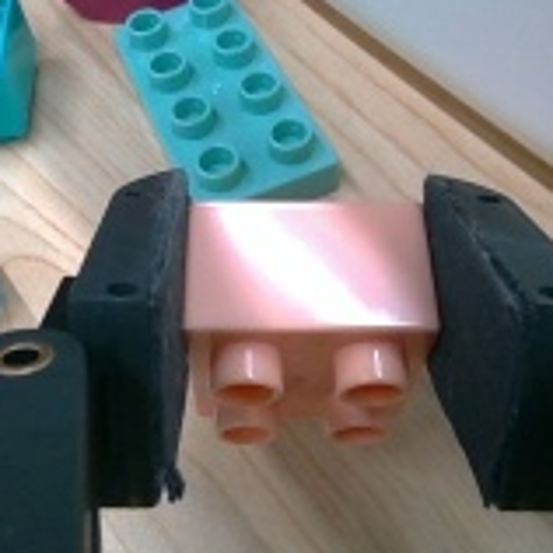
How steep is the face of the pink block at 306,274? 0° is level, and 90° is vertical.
9 degrees.
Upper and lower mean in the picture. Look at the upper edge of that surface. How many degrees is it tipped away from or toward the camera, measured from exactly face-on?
Away by 31 degrees.
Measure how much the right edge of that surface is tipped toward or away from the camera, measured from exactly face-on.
Away by 7 degrees.
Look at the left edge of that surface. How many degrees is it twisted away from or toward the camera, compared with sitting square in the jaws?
Toward by 2 degrees.
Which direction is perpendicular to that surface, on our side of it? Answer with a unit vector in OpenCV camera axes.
(0.07, -0.52, -0.85)
